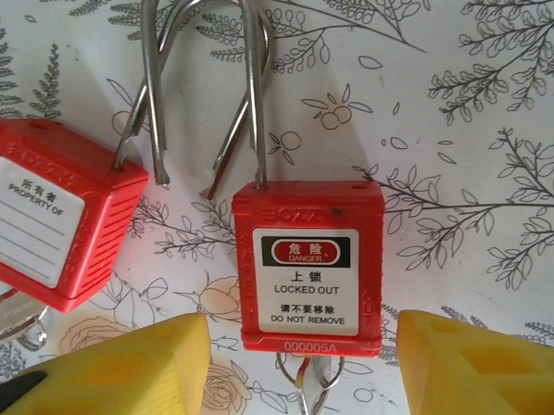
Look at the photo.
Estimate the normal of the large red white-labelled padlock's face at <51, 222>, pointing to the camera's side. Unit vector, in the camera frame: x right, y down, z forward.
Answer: (-0.17, 0.26, -0.95)
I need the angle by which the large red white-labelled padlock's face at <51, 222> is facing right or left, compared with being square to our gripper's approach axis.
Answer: left by 7°
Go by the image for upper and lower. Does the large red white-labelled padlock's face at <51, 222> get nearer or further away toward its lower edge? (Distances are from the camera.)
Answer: further away
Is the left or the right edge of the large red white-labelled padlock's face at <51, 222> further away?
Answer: left
